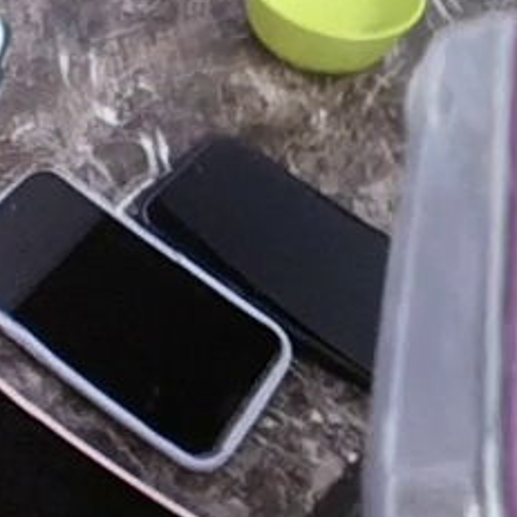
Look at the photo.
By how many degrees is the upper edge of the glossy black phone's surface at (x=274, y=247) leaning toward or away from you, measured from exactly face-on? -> 33 deg away
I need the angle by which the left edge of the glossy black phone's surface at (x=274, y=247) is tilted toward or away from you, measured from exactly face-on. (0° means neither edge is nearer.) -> 12 deg toward
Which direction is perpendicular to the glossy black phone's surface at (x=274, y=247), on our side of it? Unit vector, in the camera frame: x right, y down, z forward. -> x=0.16, y=-0.52, z=-0.84
